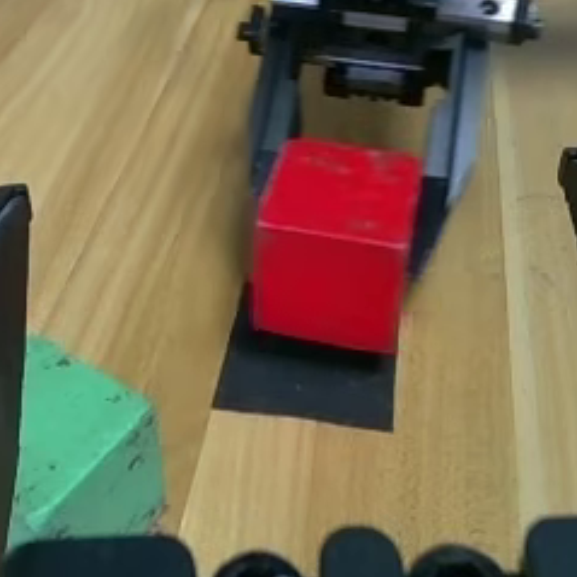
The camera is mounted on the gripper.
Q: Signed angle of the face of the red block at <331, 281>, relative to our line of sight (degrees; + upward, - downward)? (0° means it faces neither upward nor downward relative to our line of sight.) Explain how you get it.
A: Normal (right, down, forward): x=-0.20, y=0.64, z=-0.74
Result: -40
